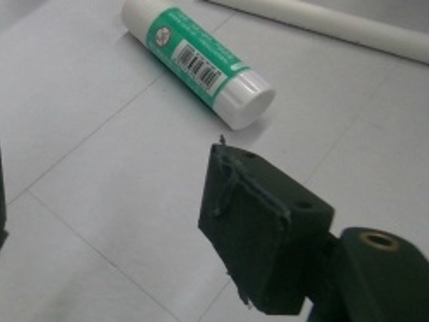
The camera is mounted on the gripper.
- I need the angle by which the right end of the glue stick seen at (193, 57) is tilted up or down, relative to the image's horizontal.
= 39° down
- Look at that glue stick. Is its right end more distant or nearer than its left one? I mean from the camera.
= Nearer
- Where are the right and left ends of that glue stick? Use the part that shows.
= (260, 113) and (125, 2)
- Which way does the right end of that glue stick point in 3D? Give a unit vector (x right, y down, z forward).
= x=0.66, y=0.68, z=-0.32
